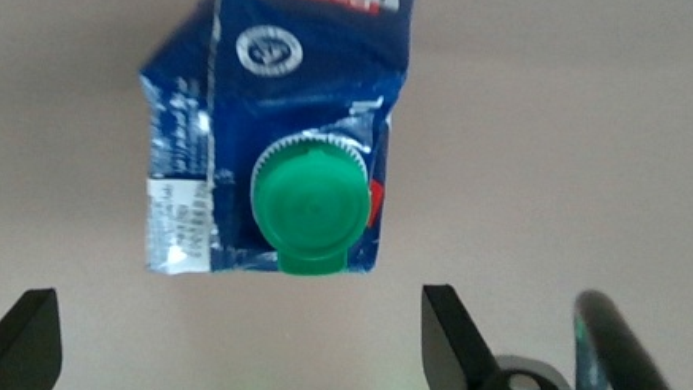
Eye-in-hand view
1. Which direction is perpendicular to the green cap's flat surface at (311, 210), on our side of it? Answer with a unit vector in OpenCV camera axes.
x=0.00, y=0.42, z=-0.91
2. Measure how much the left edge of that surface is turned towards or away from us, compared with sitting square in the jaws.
away from us by 6 deg
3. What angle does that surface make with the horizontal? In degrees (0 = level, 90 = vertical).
14 deg
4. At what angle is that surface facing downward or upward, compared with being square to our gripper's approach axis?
downward by 7 deg
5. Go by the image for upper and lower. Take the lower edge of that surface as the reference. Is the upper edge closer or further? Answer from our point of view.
closer
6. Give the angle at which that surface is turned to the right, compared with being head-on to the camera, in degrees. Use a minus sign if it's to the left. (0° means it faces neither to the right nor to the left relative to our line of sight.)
-3
